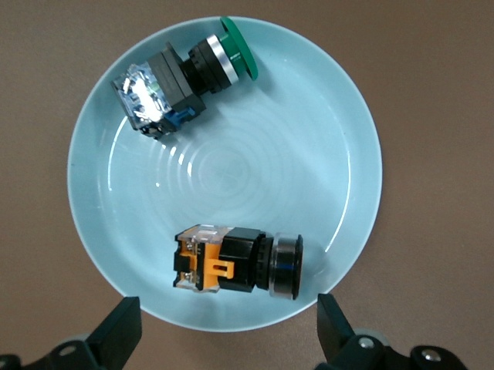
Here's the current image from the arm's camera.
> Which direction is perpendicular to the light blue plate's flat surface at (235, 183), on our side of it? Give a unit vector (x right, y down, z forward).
[-0.06, -0.05, -1.00]
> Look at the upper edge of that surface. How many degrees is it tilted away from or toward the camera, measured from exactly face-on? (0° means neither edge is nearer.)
Away from the camera by 3°
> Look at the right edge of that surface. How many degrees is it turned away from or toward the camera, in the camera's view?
Toward the camera by 6°
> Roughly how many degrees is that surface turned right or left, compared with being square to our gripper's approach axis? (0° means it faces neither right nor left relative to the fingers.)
Left by 3°
